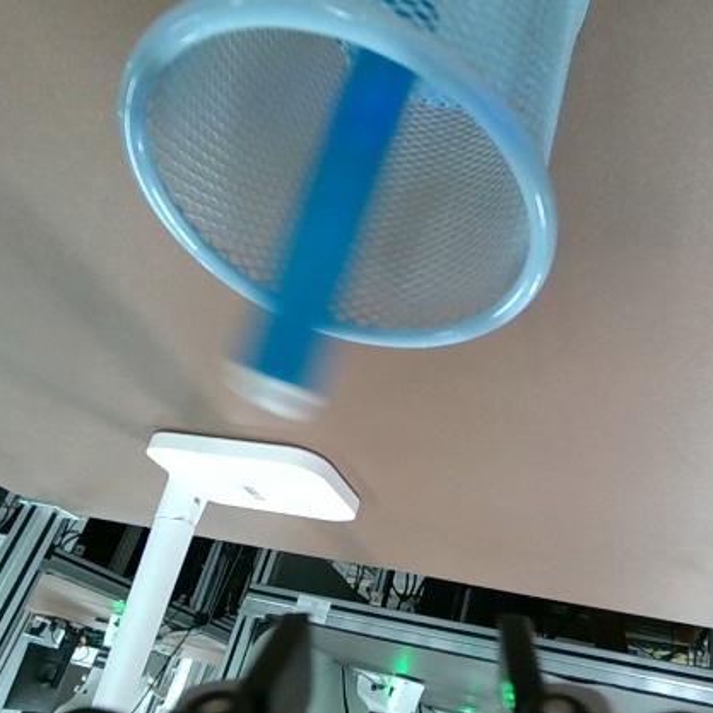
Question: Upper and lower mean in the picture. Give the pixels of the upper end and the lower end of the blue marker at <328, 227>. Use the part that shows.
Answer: <387, 60> and <274, 381>

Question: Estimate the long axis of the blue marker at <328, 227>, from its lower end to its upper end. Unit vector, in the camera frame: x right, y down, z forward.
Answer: [0.32, -0.94, 0.12]

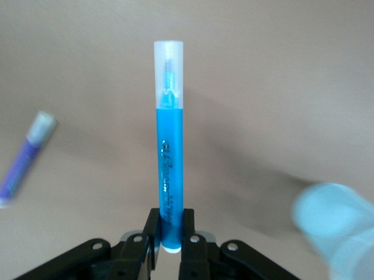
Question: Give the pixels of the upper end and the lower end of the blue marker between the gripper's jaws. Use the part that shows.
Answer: <168, 41> and <173, 253>

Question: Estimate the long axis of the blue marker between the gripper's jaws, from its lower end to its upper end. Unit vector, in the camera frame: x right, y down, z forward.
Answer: [0.00, -0.97, -0.26]

